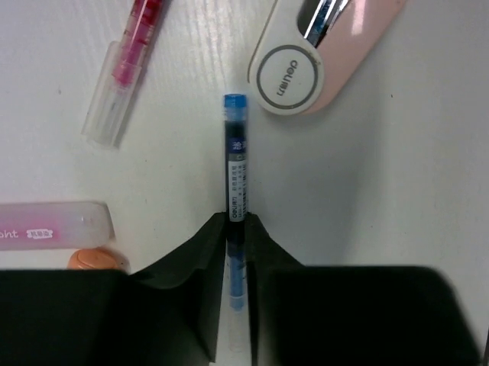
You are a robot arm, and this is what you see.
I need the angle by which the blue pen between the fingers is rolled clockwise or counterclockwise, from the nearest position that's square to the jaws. clockwise by 2 deg
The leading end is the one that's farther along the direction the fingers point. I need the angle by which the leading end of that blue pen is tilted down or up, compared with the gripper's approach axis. up by 61 deg
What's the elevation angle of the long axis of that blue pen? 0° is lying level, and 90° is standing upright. 0 deg
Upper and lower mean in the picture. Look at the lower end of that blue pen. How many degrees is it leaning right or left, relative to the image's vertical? 0 deg
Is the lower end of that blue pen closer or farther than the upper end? farther
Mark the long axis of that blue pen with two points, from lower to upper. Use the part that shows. 235,310 and 236,94
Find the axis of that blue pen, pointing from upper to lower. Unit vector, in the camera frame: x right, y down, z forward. (-0.01, 0.94, 0.35)
